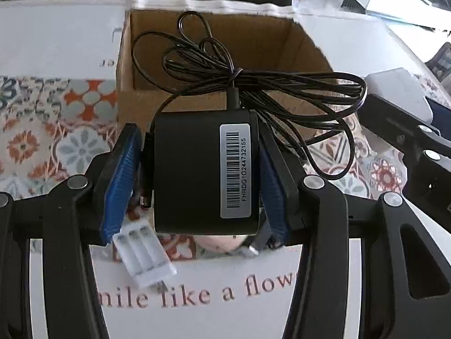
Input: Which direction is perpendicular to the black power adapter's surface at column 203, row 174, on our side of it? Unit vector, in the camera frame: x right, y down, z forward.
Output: (0.04, 0.04, -1.00)
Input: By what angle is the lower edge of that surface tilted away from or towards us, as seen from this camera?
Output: 4° away
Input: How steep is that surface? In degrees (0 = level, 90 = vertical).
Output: 32°
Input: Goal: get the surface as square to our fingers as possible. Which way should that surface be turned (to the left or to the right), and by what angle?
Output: turn it 6° right
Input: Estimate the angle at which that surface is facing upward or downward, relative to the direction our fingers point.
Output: 36° up
